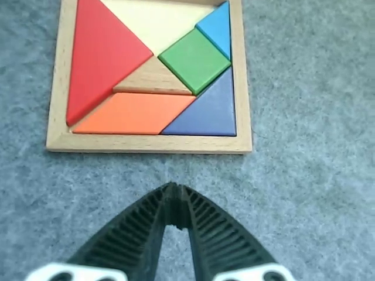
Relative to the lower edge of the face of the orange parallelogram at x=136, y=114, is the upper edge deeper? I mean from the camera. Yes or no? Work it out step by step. Normal (right, down, forward): [0.15, -0.23, -0.96]
Result: yes
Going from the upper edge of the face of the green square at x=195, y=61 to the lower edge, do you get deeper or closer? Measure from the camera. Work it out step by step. Normal (right, down, forward): [0.16, -0.25, -0.96]
Result: closer
